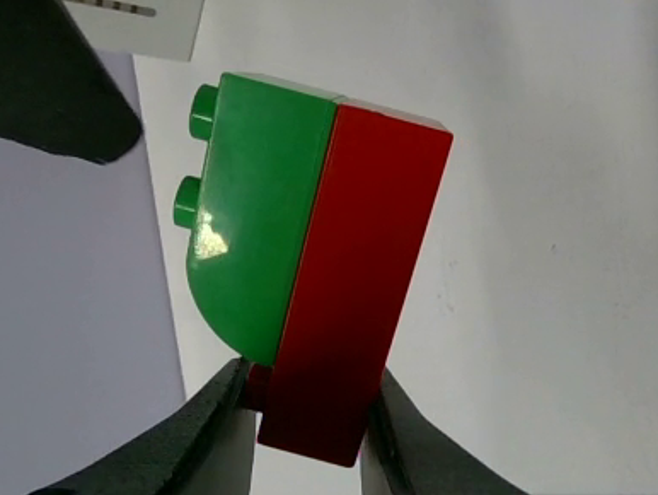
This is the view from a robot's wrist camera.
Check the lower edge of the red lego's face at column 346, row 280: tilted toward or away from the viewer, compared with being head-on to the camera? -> Away.
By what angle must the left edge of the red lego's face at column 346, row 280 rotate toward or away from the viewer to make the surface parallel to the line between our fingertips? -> Turn it toward the viewer by 2 degrees.
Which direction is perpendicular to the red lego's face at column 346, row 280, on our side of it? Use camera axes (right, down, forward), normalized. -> x=-0.06, y=0.22, z=-0.97
